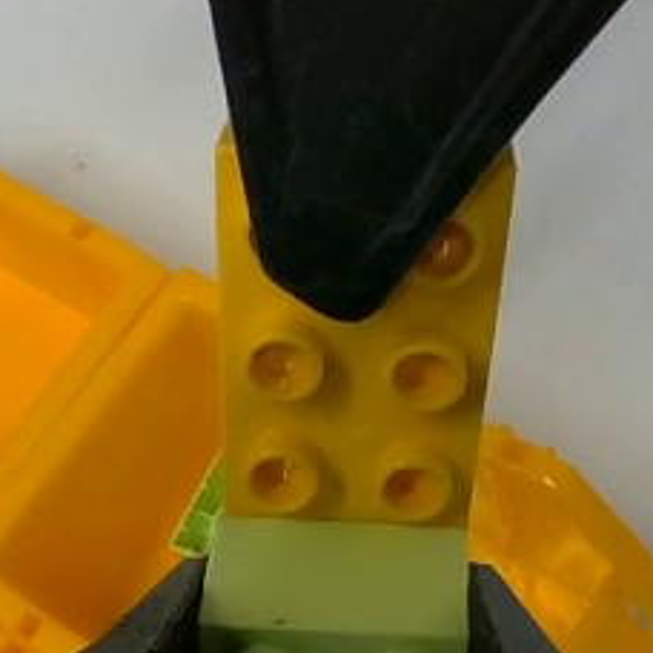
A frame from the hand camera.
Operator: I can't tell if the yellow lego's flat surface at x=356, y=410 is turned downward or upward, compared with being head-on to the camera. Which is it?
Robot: down
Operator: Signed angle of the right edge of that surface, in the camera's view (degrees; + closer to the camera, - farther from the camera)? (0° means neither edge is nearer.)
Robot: 2
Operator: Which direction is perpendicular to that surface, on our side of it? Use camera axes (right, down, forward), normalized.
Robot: [-0.06, 0.43, -0.90]
